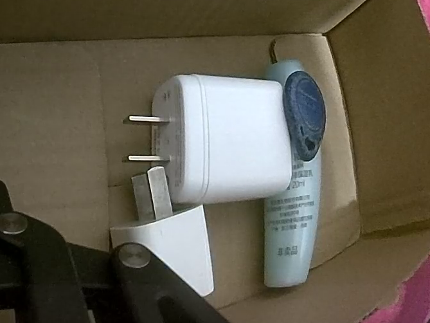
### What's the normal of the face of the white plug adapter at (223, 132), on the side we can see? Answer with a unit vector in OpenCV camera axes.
x=0.54, y=-0.13, z=-0.83

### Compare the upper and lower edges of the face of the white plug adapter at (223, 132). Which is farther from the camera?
the upper edge

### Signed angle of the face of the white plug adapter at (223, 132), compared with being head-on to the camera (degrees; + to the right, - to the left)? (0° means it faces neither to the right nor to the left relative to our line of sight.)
34

